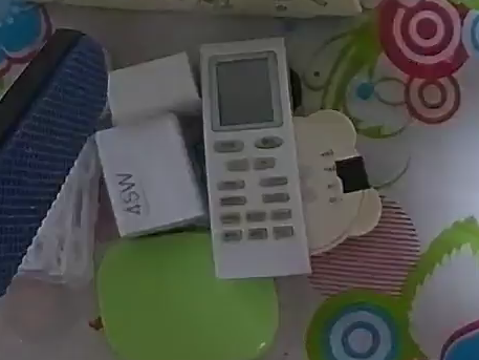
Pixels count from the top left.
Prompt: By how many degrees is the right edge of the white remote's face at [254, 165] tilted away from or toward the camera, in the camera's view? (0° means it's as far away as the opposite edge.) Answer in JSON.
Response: {"direction": "toward", "degrees": 10}

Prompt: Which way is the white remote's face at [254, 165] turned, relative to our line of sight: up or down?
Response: up

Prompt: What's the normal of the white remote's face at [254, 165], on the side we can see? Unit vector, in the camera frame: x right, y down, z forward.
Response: (-0.19, -0.15, -0.97)

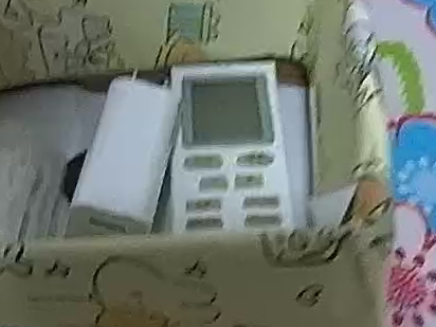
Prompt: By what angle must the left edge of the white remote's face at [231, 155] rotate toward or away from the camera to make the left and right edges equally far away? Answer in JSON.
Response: {"turn": "toward", "degrees": 1}

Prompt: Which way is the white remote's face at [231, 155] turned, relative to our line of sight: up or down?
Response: up

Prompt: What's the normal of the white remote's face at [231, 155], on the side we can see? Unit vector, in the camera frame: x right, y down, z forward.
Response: (-0.03, -0.64, -0.77)

